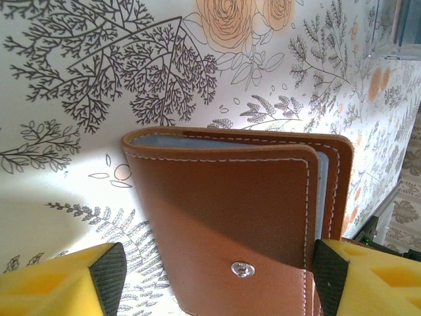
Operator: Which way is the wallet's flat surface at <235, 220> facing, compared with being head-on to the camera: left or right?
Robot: left
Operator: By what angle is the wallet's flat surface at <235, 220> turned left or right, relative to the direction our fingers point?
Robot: left by 17 degrees
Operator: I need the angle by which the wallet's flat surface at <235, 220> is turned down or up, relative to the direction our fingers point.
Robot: down by 5 degrees
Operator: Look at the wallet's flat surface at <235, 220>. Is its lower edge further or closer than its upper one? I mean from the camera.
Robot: further
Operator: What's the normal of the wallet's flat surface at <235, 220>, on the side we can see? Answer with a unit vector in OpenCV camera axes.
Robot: [-0.30, 0.50, -0.81]
